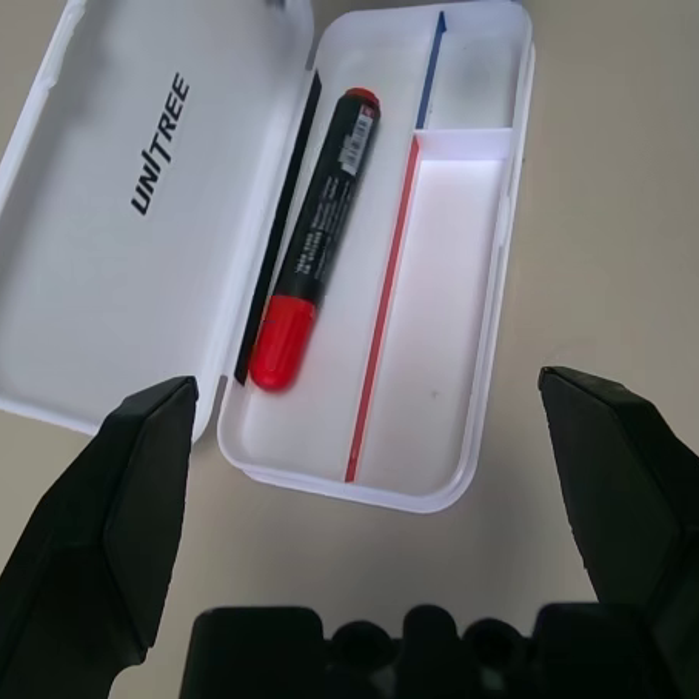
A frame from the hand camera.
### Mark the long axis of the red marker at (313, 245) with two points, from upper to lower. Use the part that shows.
(365, 89) and (265, 389)

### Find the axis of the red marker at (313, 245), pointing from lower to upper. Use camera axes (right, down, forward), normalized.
(0.29, -0.93, 0.23)

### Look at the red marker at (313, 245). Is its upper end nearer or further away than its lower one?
further away

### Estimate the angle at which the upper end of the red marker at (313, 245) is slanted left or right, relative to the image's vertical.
18° right

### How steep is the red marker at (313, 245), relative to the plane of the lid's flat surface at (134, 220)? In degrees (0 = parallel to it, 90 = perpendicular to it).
6°

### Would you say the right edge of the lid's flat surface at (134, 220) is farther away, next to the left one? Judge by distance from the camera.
yes

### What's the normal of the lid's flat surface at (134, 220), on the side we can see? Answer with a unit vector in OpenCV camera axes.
(0.84, 0.00, -0.54)

